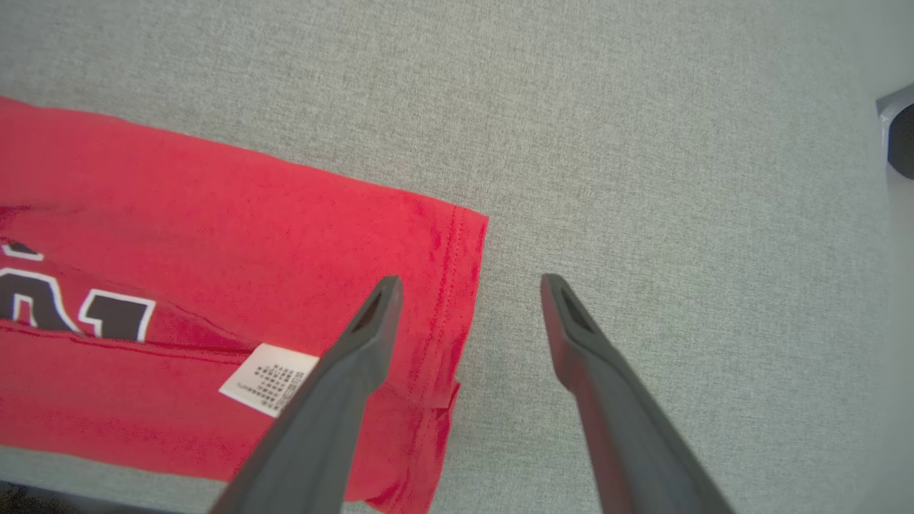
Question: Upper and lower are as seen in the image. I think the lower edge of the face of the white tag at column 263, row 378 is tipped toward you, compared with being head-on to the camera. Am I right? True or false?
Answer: true

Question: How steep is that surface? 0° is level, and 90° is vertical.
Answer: 32 degrees

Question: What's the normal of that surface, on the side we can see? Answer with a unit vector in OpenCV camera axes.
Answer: [0.11, -0.62, -0.78]

